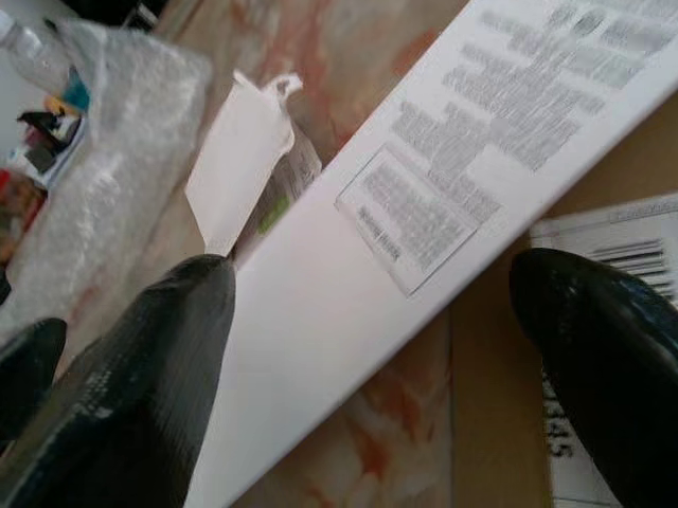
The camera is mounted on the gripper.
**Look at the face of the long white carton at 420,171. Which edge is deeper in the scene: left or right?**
The left edge

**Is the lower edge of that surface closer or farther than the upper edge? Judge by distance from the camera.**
Closer

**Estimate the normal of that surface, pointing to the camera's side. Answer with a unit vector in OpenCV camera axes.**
x=-0.67, y=-0.33, z=-0.67

